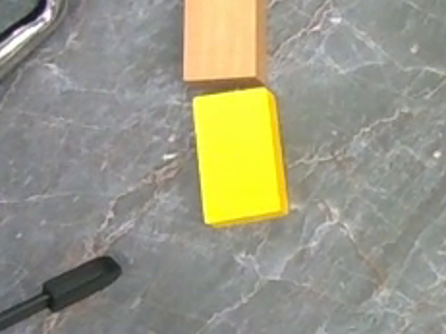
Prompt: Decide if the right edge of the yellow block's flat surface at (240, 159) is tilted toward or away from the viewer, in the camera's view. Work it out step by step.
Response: Normal (right, down, forward): x=-0.24, y=-0.20, z=-0.95
Result: toward

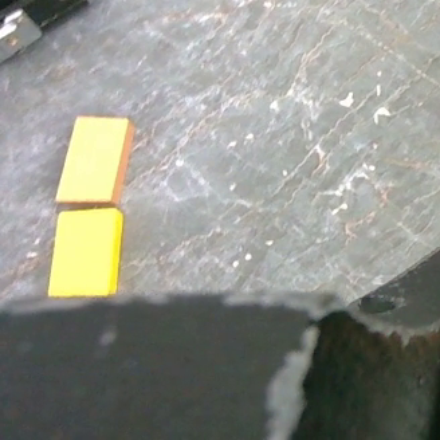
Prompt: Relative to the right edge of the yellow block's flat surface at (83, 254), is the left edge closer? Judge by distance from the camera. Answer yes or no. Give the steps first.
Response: Normal (right, down, forward): x=-0.11, y=-0.24, z=-0.96
Result: no

